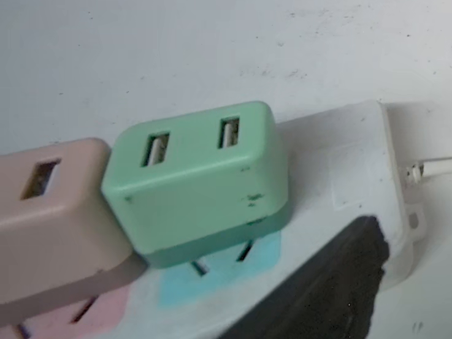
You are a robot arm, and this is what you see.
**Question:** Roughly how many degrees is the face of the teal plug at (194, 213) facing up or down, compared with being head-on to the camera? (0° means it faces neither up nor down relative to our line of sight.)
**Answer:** Down by 55 deg

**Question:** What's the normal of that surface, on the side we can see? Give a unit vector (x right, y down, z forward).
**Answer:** [0.00, 0.78, -0.63]

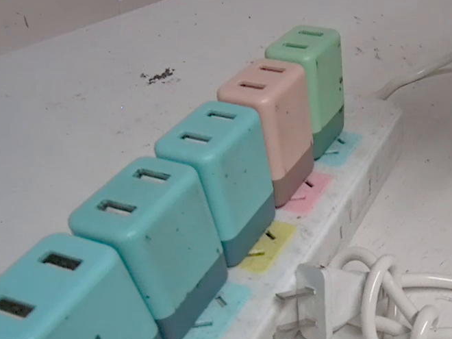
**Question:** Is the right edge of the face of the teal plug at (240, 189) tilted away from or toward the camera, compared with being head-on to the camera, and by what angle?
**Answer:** Away by 58 deg

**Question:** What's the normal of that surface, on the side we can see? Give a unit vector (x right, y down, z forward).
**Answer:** [0.83, 0.12, -0.55]

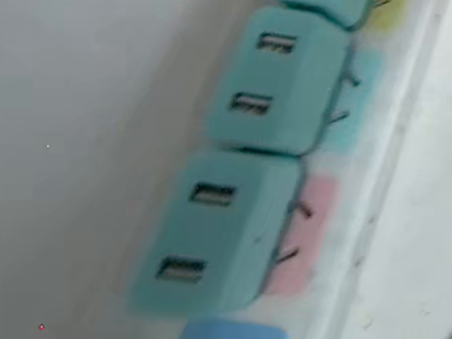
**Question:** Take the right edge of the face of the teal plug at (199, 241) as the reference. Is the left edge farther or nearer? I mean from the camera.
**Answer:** Farther

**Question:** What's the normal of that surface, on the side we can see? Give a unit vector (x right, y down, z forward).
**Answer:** [-0.34, -0.05, -0.94]

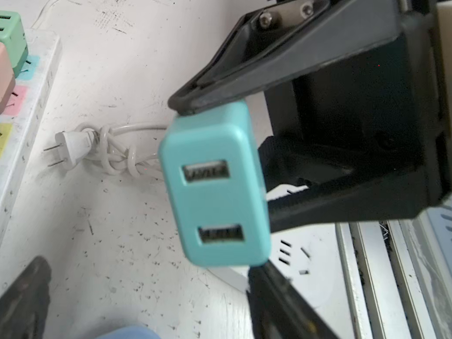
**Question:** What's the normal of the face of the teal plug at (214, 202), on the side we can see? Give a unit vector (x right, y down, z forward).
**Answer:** [-0.01, 0.45, -0.89]

